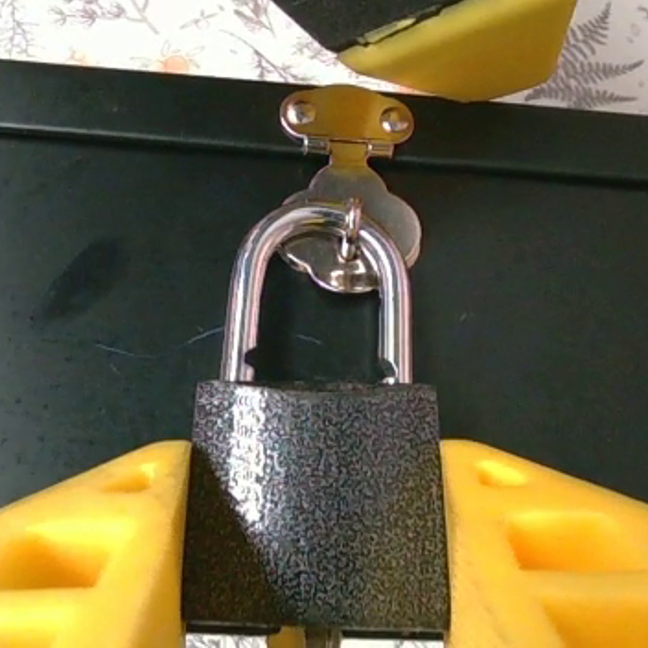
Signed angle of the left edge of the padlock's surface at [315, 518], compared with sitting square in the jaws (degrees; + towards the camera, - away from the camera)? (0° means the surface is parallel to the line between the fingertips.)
0
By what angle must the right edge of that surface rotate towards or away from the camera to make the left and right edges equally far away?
0 degrees
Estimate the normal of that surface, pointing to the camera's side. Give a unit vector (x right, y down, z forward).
[0.02, -0.29, -0.96]
